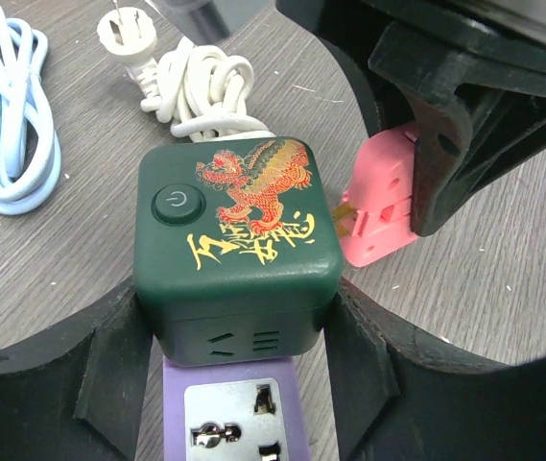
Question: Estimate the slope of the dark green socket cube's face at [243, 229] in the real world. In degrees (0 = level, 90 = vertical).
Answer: 3°

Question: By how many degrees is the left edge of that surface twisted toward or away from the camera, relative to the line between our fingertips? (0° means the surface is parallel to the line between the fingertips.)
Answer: away from the camera by 1°

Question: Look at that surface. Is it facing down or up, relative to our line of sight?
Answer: up

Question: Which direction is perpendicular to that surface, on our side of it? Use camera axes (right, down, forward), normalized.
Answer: [0.04, -0.58, -0.82]

